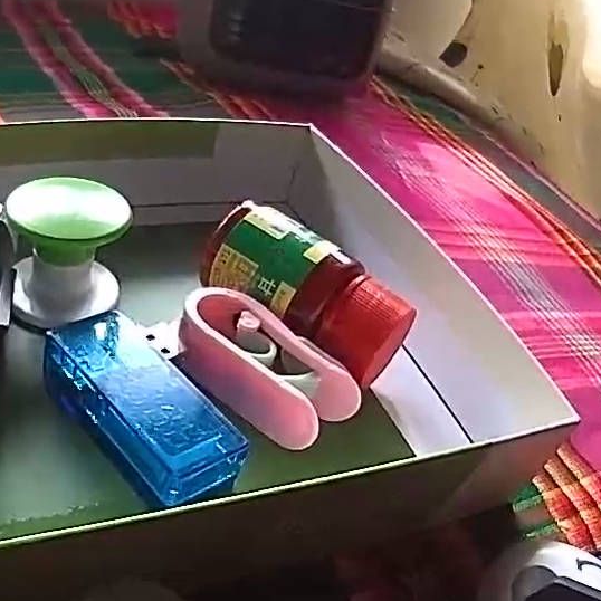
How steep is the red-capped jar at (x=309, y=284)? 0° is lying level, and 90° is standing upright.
6 degrees
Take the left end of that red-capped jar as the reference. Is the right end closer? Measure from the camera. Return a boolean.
true
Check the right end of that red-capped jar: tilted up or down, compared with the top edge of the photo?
down
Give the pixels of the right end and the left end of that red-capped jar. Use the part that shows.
(x=396, y=351) and (x=219, y=221)
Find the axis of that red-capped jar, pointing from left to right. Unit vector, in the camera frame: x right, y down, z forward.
x=0.78, y=0.58, z=-0.23
